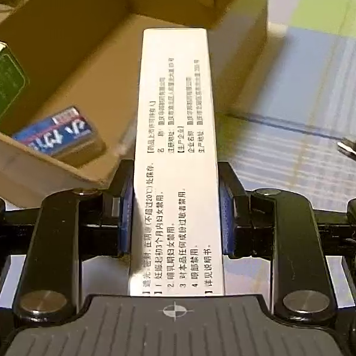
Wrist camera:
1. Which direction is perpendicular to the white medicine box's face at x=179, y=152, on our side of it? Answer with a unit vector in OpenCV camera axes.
(-0.02, -0.50, -0.87)
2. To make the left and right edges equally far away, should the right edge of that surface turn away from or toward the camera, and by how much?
turn it 1 degree away from the camera
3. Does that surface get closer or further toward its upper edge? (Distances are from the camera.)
further
